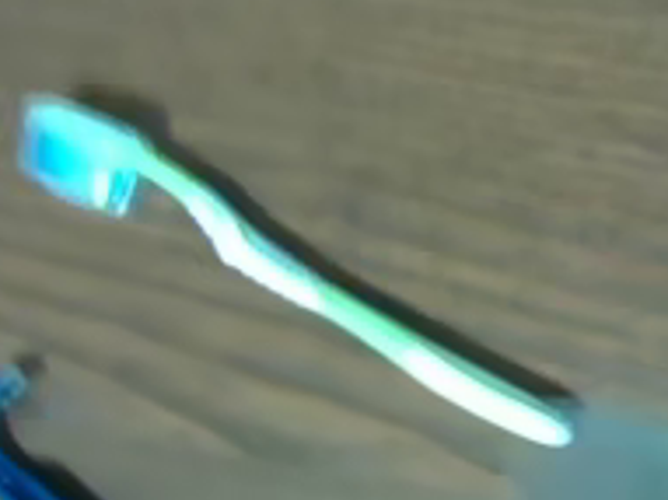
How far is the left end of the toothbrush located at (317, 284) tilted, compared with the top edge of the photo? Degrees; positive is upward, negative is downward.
32
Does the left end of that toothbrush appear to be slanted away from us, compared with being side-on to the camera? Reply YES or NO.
YES
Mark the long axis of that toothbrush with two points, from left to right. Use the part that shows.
(28, 100) and (568, 442)
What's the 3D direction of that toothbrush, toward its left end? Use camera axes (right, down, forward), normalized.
(-0.74, -0.49, 0.46)
